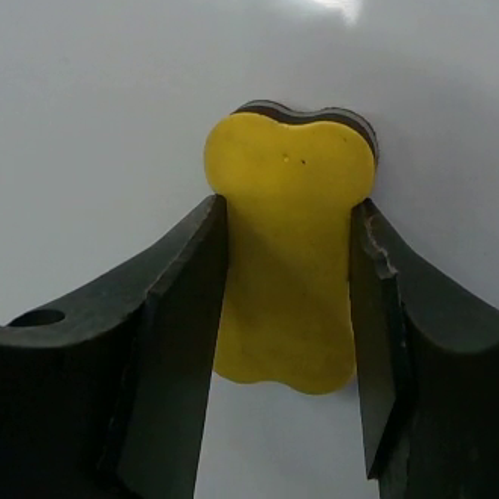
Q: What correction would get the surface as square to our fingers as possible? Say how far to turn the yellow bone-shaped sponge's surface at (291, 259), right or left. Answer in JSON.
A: {"turn": "right", "degrees": 8}
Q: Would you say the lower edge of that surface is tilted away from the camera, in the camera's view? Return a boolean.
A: true
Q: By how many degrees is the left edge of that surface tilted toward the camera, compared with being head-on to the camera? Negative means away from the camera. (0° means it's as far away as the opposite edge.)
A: -10
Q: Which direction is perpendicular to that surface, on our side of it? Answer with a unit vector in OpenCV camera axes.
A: [-0.22, 0.44, -0.87]
